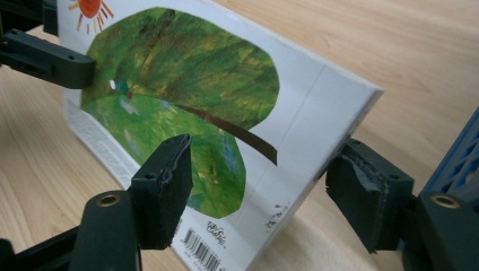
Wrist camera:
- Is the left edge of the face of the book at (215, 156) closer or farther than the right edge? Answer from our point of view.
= Farther.
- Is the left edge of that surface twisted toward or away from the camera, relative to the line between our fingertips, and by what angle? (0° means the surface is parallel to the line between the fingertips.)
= 34 deg away.
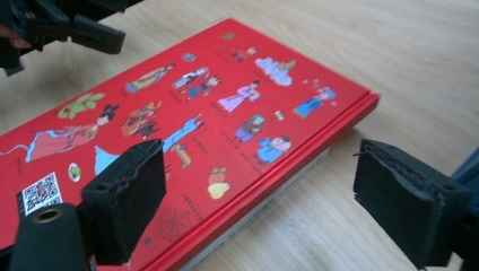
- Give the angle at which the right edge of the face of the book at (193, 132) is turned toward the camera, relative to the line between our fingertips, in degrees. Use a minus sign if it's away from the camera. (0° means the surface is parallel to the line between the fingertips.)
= 8
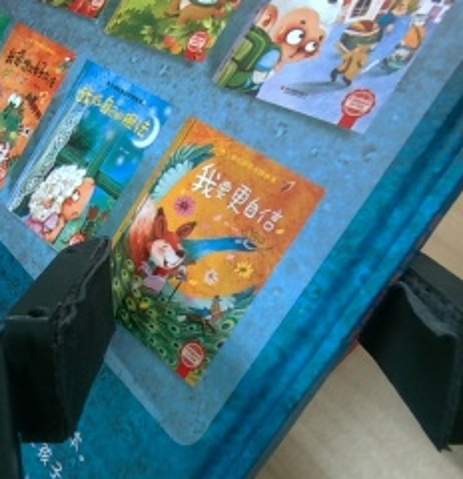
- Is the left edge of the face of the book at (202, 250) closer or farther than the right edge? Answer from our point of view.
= Farther.
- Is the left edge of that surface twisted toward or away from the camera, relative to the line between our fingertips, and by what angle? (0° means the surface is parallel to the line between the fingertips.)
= 29 deg away.
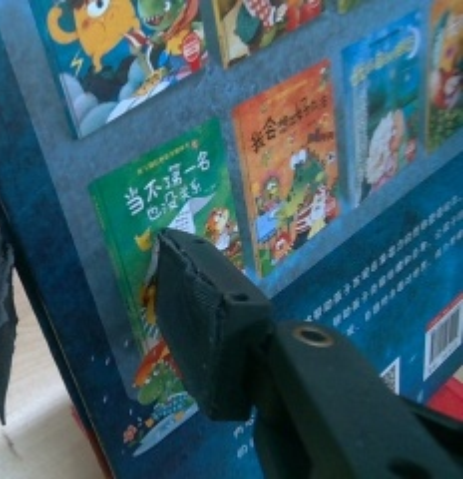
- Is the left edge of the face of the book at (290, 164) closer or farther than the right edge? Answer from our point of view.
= Closer.
